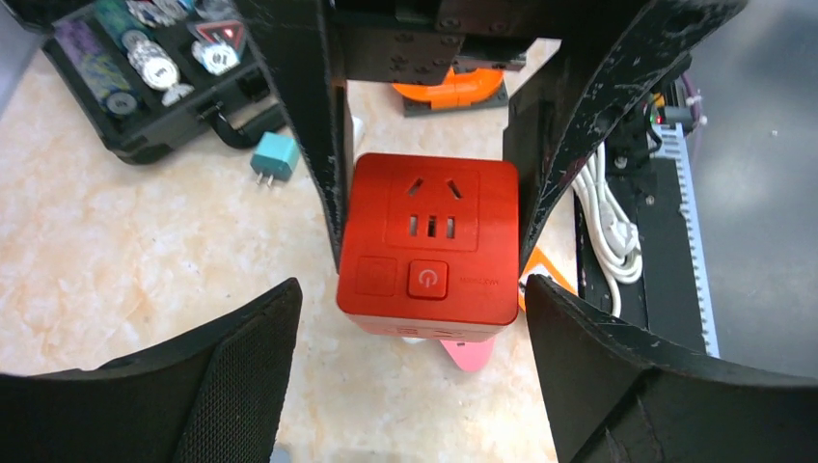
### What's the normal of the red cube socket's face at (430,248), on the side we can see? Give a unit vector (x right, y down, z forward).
x=-0.02, y=-0.32, z=-0.95

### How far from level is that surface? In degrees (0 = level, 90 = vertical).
2°

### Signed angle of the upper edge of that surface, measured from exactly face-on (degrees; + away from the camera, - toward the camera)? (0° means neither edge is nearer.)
17

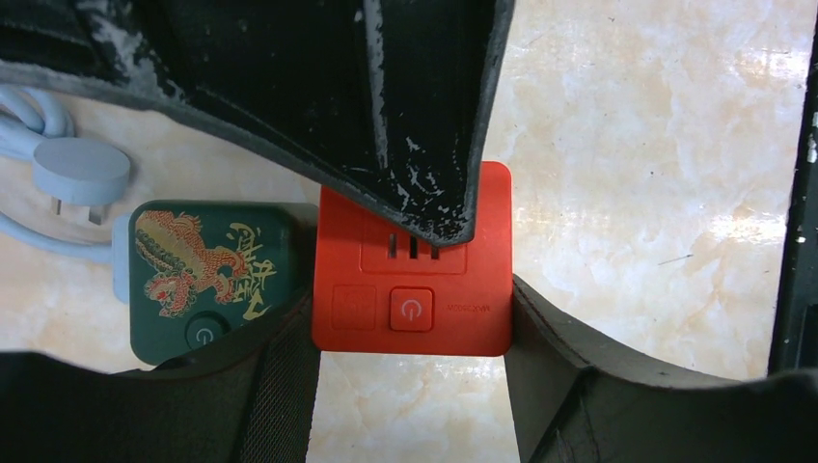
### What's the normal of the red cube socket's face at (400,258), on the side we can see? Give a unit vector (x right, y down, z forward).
x=-0.03, y=-0.17, z=-0.99

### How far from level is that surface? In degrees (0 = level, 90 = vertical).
13°

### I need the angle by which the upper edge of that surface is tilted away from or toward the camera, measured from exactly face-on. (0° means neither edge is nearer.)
6° away

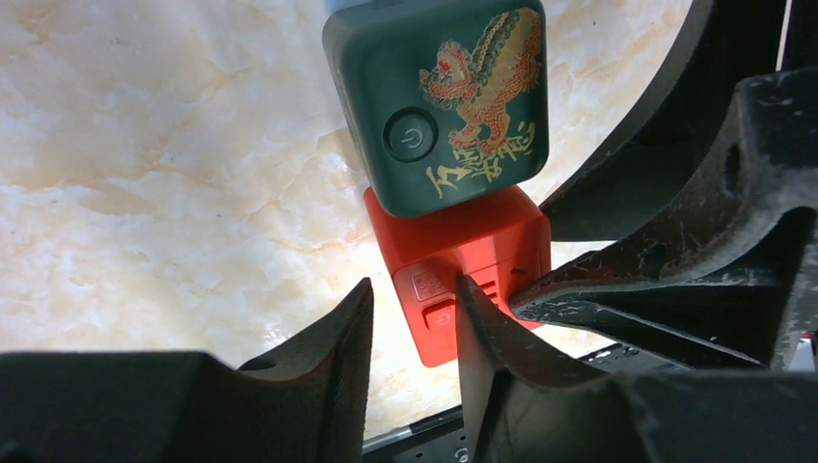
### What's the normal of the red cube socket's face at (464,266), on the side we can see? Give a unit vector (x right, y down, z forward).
x=0.22, y=0.49, z=-0.84

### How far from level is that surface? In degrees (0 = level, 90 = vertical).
4°

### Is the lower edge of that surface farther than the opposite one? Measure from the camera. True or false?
true

